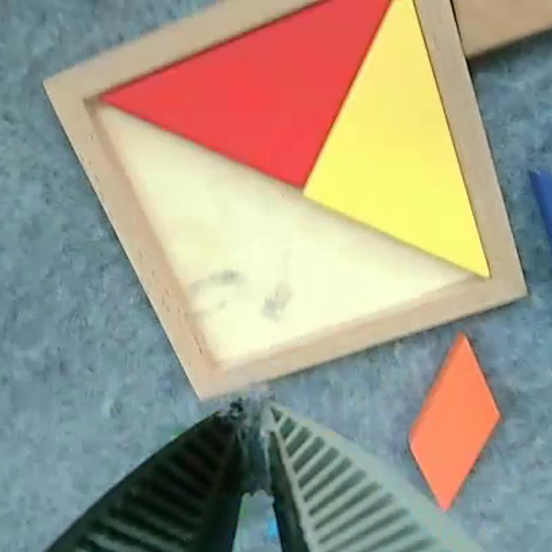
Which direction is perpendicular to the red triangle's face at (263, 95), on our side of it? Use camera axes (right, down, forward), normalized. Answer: (-0.08, 0.29, -0.95)
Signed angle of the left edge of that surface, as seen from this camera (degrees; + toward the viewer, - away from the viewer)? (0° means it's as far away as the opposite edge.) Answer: -6
